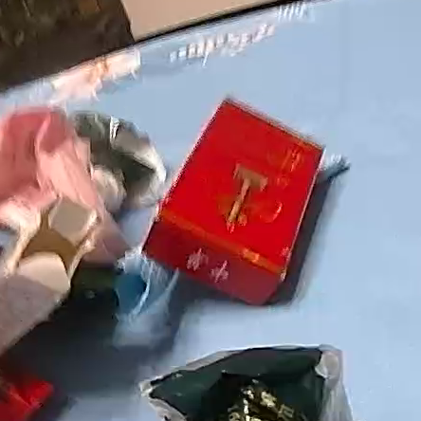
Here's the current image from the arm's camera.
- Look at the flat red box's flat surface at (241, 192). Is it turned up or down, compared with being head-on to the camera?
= Up.
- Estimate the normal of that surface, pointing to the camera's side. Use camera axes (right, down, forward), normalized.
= [0.30, -0.60, -0.74]
